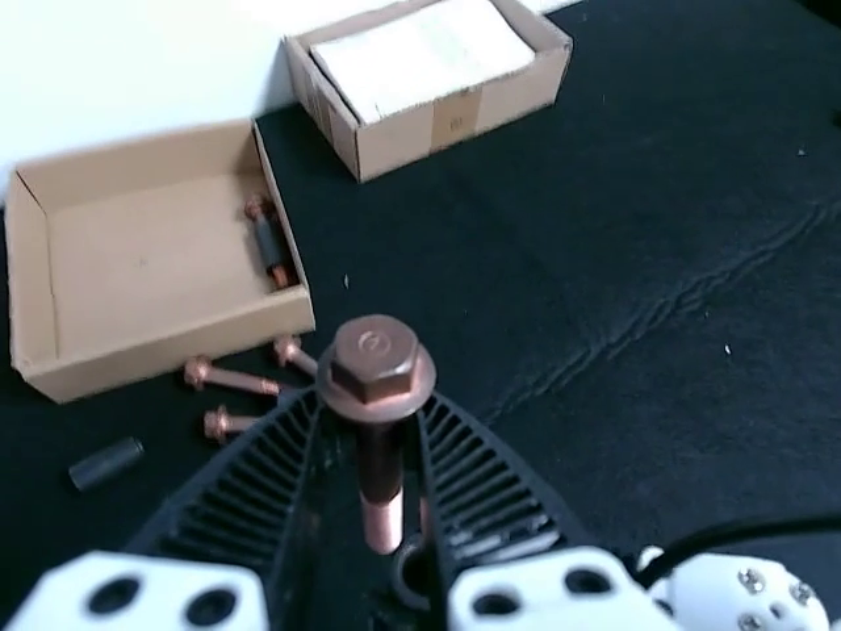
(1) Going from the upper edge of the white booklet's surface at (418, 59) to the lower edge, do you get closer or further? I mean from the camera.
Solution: closer
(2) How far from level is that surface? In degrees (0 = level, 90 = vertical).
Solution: 1 degree
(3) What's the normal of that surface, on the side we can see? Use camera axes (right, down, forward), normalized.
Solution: x=0.04, y=-0.53, z=-0.85
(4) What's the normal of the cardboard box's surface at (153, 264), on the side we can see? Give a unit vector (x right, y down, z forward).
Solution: x=0.04, y=-0.49, z=-0.87
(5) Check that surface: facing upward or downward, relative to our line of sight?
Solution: upward
